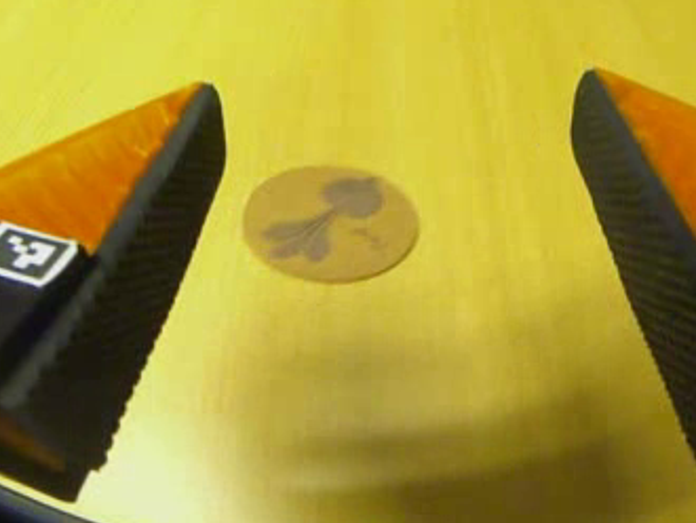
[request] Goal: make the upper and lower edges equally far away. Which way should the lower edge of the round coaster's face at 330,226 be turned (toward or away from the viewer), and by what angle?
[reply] turn it away from the viewer by 31°
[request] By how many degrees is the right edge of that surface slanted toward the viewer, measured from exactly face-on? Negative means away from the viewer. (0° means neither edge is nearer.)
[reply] 0
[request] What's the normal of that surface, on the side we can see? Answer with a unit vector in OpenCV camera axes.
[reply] x=0.02, y=-0.46, z=-0.89
